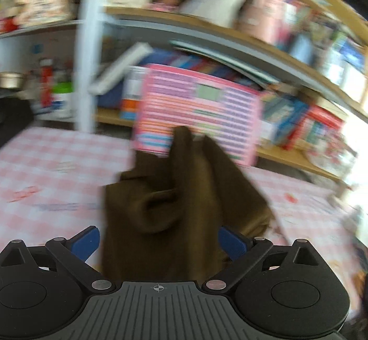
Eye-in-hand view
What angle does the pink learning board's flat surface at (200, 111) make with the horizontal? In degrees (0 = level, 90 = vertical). 63 degrees.
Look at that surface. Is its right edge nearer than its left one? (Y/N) N
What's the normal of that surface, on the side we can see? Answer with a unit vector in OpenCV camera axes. (0.21, 0.17, -0.96)
